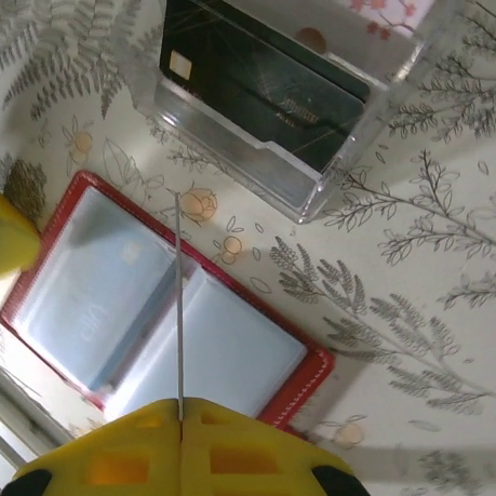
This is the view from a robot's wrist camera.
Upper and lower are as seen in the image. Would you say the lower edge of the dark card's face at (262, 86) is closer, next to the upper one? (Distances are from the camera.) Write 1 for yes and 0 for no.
0

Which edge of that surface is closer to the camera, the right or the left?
right

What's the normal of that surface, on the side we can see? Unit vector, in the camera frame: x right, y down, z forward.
[-0.55, 0.56, -0.62]

